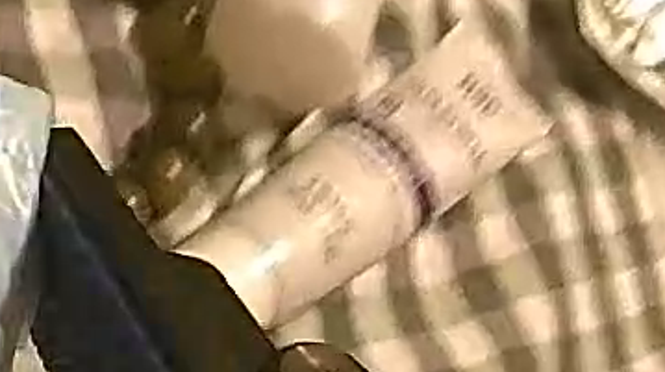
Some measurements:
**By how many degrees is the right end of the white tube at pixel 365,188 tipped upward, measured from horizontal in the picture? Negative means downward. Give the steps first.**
Ends: right 514,67; left 206,298
Result: 37

